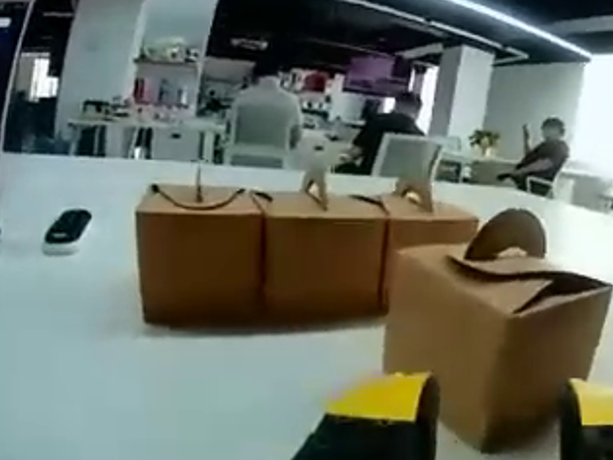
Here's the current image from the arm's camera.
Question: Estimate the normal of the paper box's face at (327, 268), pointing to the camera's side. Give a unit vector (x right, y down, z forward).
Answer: (0.26, 0.28, -0.92)

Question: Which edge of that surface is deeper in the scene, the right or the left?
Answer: The right edge

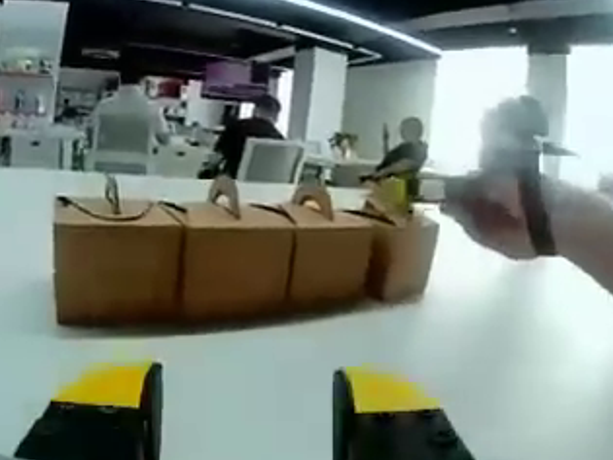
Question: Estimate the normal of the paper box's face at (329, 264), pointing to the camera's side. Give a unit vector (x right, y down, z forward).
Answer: (0.58, 0.29, -0.76)

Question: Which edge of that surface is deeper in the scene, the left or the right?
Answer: The right edge

